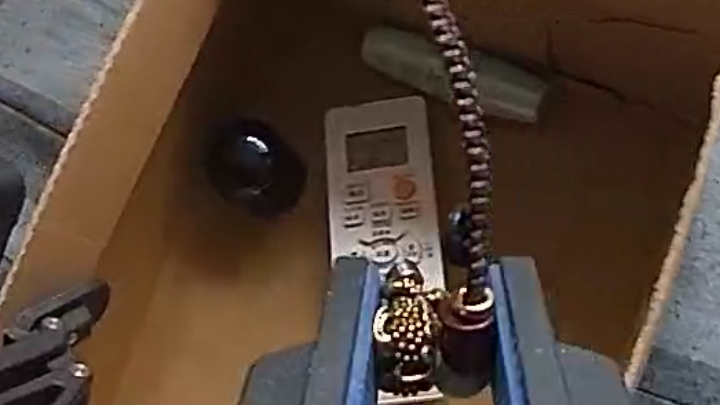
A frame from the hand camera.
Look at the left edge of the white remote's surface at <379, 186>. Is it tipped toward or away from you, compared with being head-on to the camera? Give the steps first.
Normal (right, down, forward): x=-0.23, y=-0.35, z=-0.91
Result: away from me
